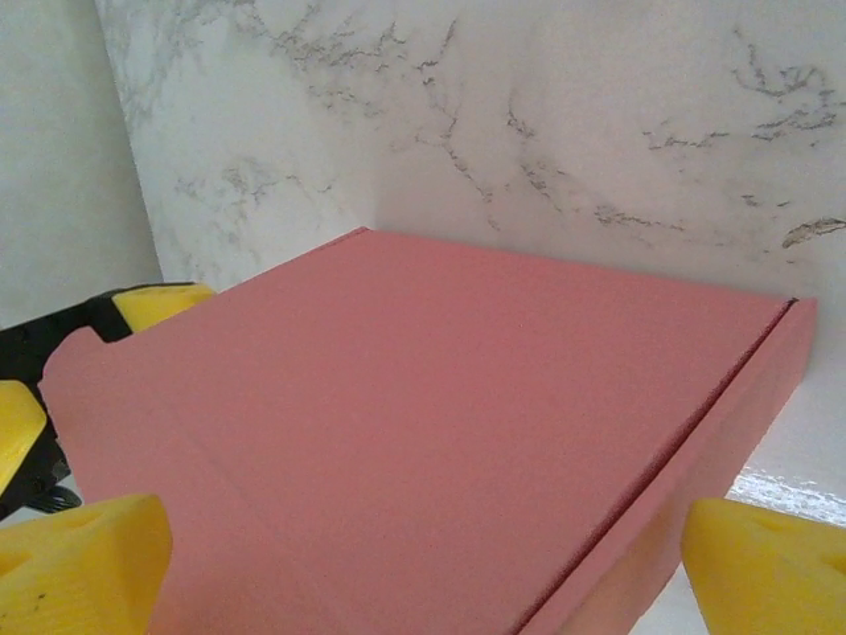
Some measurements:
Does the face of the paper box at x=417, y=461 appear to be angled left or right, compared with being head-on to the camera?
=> Left.
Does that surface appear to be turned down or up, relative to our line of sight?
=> Up.
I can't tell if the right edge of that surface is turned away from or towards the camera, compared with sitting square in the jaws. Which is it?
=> Towards.
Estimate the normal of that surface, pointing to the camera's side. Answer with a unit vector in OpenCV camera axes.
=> x=-0.21, y=-0.86, z=-0.47
